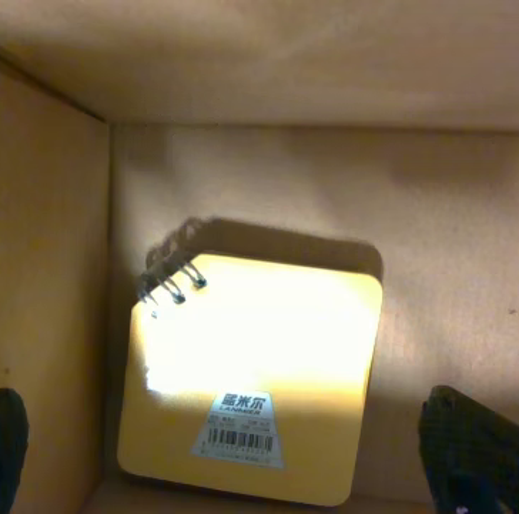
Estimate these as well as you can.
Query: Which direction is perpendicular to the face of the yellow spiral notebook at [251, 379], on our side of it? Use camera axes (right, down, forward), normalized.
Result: (-0.01, 0.10, -0.99)
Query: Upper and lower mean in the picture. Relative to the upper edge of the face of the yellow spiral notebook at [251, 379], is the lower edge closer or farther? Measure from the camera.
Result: farther
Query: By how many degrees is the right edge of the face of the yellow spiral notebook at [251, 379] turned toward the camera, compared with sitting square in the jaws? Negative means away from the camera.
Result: 5
